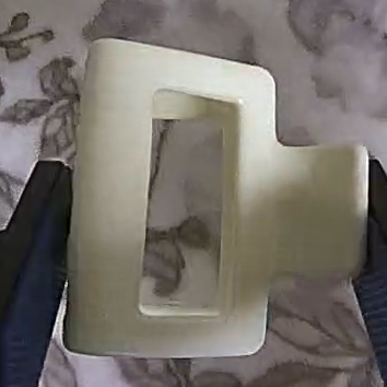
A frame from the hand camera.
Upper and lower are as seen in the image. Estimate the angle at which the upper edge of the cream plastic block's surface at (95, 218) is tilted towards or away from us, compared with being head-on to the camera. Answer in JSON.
{"direction": "towards", "degrees": 3}
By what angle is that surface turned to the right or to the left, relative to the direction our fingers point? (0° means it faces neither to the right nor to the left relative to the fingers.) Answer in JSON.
{"direction": "right", "degrees": 16}
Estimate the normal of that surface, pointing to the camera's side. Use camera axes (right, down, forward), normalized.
(0.24, 0.02, -0.97)
